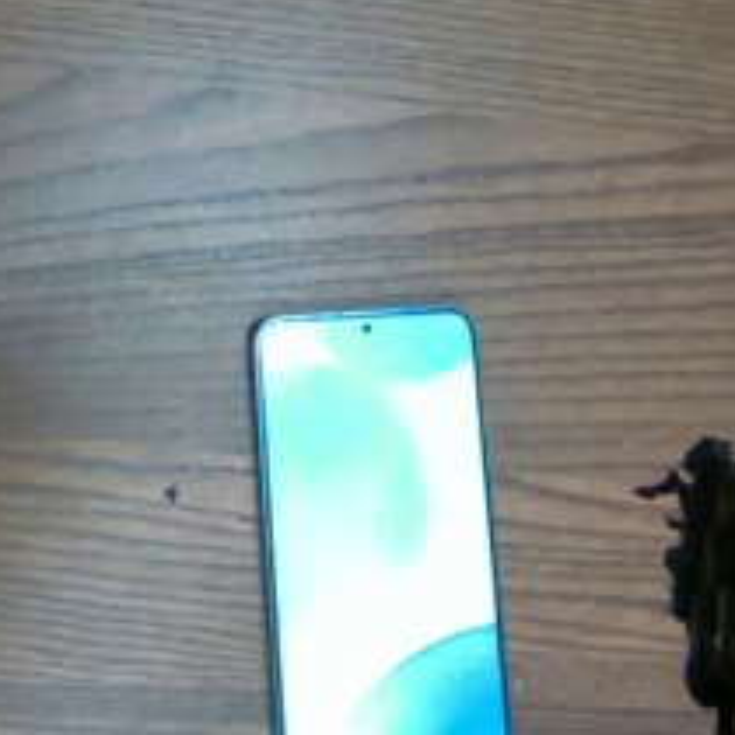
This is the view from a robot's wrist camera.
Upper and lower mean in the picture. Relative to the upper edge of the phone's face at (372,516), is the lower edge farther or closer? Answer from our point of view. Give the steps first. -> Normal (right, down, forward): (0.30, 0.08, -0.95)
Result: Farther.
